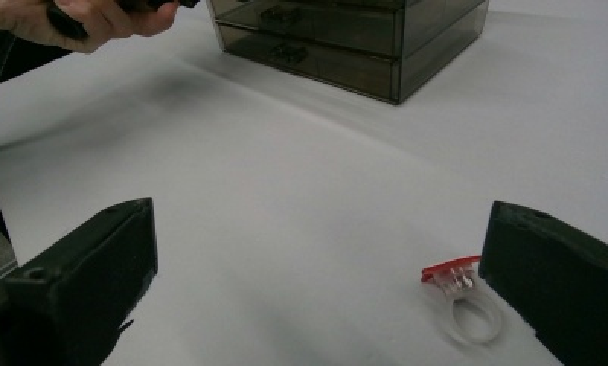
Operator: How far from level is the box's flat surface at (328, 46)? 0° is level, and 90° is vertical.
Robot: 88 degrees
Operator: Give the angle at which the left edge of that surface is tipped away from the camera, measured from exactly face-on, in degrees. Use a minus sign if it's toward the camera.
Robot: 44
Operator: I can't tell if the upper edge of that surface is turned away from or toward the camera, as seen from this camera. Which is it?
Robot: toward
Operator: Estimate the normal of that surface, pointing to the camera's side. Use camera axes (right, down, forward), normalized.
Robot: [-0.69, 0.56, -0.46]
